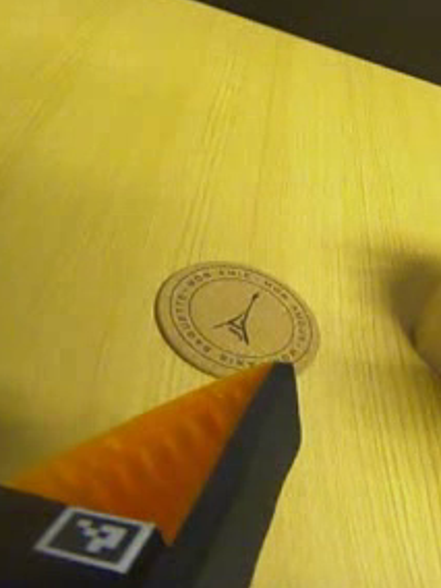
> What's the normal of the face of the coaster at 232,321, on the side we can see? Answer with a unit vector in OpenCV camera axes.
x=0.28, y=-0.60, z=-0.75
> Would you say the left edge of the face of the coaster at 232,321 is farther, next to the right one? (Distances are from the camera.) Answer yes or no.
no
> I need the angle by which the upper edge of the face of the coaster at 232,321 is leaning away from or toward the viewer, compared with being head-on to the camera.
away from the viewer by 36 degrees
